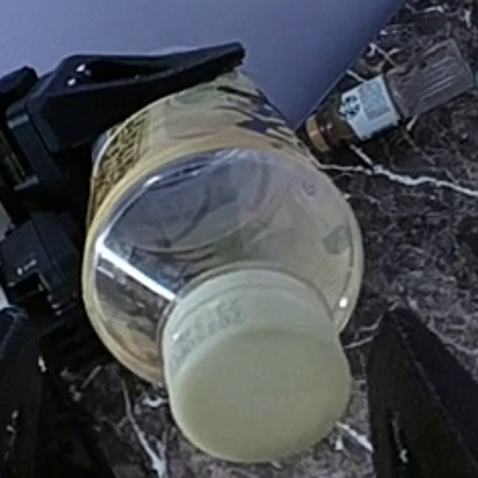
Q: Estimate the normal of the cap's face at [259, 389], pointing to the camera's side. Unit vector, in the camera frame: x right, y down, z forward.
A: x=0.05, y=0.32, z=-0.95
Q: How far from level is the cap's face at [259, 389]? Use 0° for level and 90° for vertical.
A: 64 deg.
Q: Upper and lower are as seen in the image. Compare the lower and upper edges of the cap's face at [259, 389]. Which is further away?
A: Lower.
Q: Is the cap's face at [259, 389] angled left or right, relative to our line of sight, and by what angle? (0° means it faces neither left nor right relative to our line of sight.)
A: 5 deg right.
